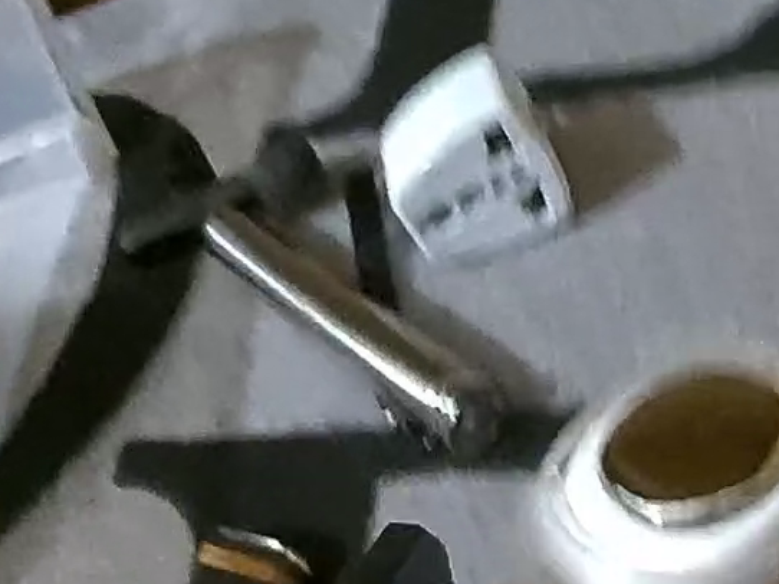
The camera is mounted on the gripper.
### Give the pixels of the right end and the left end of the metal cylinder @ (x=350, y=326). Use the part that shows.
(x=496, y=431) and (x=210, y=215)

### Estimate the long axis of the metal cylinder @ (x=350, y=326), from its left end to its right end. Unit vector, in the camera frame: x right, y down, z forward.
(0.60, 0.39, -0.70)

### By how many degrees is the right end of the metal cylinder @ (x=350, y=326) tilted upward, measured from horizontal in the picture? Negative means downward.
-37

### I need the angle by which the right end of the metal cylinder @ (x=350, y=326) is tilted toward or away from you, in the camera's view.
47° toward

